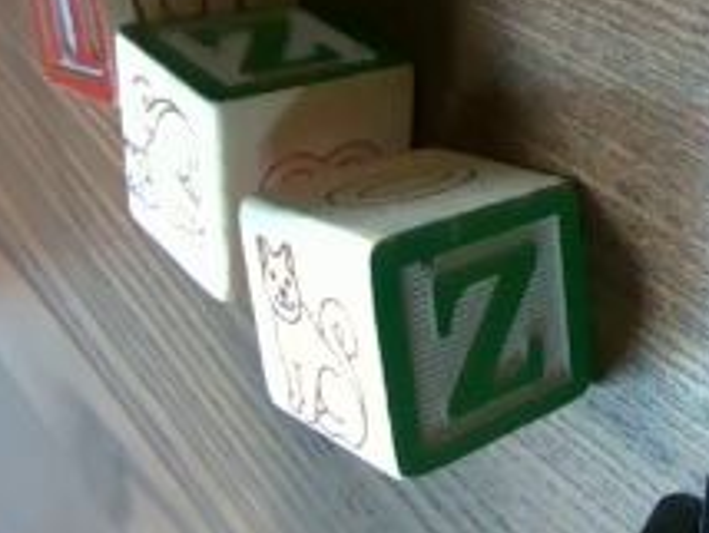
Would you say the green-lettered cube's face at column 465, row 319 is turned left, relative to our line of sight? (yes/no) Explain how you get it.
Normal (right, down, forward): [0.44, 0.23, -0.87]
Result: no
